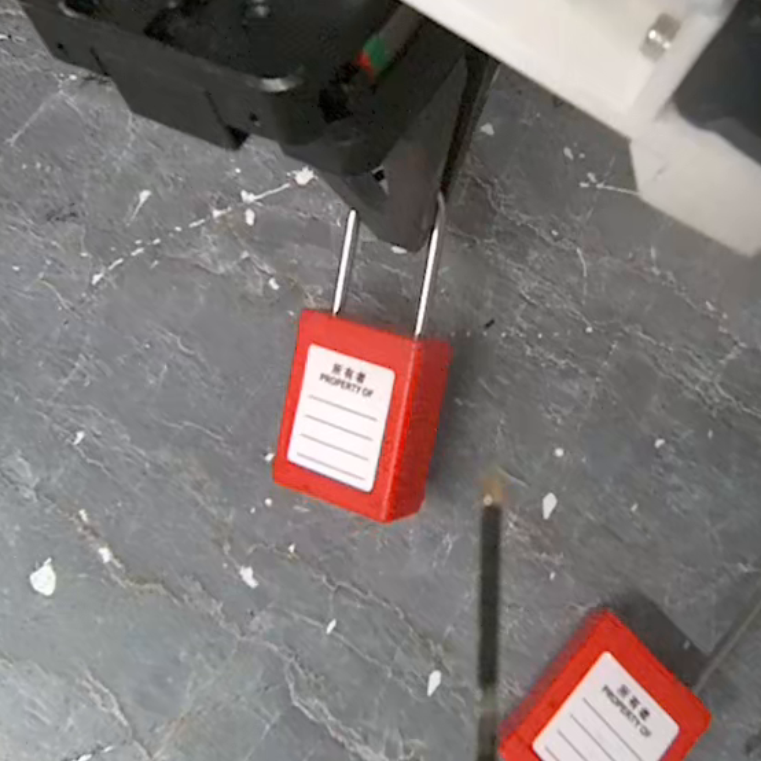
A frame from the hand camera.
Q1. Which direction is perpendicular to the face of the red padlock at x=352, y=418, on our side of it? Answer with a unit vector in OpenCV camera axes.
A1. [-0.21, -0.04, -0.98]

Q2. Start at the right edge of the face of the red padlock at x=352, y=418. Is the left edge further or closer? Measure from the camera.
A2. further

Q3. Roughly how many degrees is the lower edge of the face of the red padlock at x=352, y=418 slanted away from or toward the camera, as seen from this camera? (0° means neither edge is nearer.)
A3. 0 degrees

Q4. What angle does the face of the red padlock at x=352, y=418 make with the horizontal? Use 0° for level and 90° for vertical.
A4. 13 degrees

